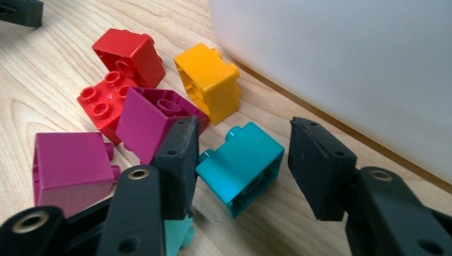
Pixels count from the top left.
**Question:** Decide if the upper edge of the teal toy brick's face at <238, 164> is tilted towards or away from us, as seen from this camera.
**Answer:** away

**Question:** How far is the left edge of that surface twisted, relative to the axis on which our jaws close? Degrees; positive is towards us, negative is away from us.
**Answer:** -7

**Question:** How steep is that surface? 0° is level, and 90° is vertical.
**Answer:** 3 degrees

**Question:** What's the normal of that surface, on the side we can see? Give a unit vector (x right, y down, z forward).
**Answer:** (-0.11, -0.55, -0.83)

